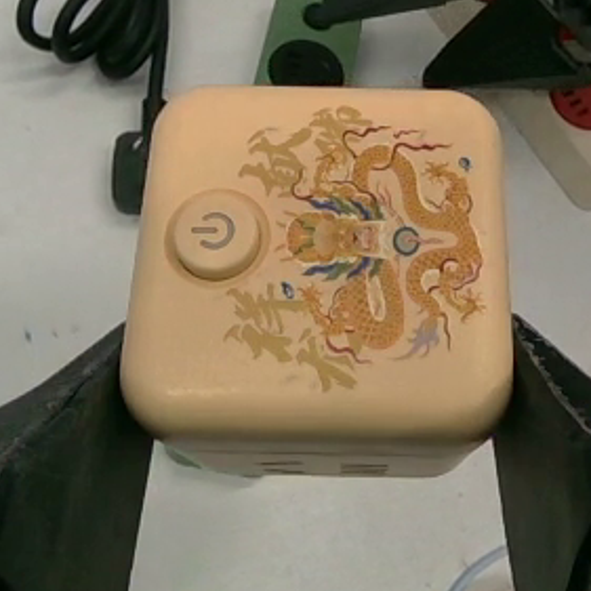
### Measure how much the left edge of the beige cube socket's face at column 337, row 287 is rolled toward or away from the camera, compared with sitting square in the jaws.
Toward by 1°.

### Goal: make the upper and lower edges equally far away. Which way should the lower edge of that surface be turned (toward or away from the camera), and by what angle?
Turn it away from the camera by 11°.

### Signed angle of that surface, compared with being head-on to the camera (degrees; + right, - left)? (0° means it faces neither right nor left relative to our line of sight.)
-1

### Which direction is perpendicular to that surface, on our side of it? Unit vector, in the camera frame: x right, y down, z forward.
(-0.06, -0.19, -0.98)

